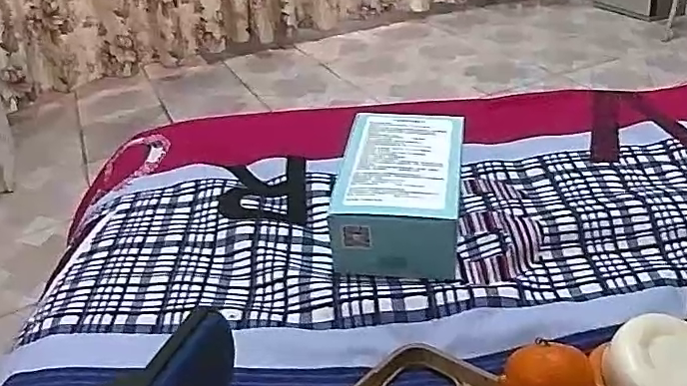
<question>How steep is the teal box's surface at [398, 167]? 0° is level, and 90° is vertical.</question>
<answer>4 degrees.</answer>
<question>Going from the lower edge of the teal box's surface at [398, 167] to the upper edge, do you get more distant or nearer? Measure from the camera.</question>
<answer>More distant.</answer>
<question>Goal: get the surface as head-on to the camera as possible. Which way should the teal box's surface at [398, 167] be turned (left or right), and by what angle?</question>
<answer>Turn it 3 degrees right.</answer>
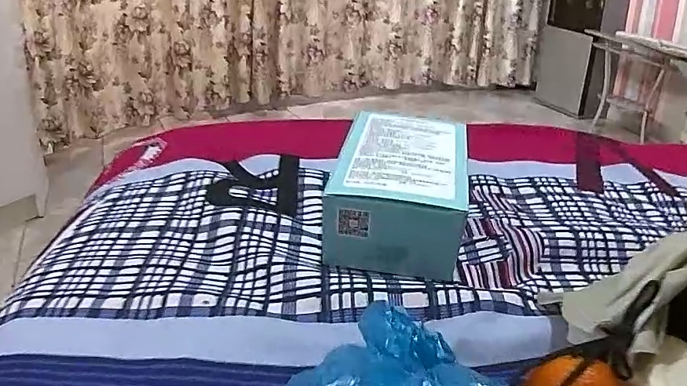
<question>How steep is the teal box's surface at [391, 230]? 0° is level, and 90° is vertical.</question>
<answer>86 degrees.</answer>
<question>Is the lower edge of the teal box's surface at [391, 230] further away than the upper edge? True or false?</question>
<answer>True.</answer>
